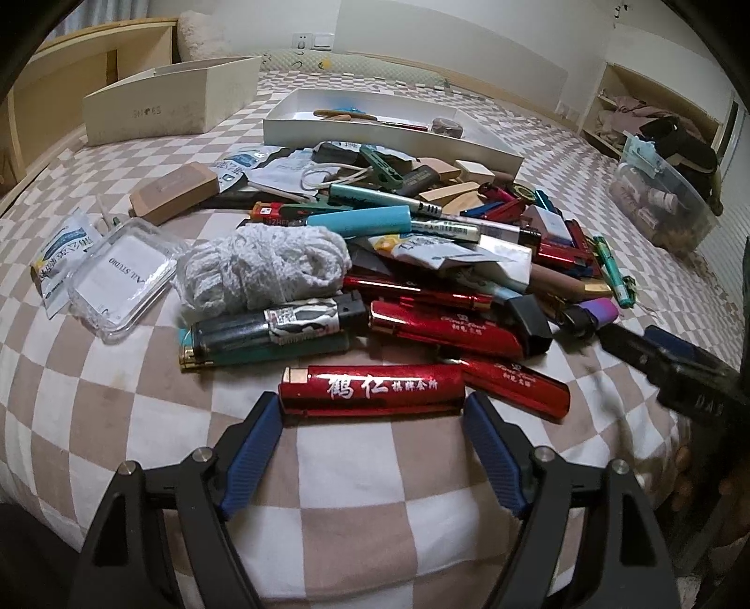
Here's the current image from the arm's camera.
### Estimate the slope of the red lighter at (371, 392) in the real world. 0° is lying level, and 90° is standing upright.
0°

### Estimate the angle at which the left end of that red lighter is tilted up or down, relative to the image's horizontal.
2° down

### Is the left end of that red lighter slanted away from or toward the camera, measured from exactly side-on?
Toward

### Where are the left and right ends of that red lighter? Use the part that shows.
(278, 393) and (464, 386)

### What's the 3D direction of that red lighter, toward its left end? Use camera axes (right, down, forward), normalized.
x=-0.98, y=-0.02, z=-0.18

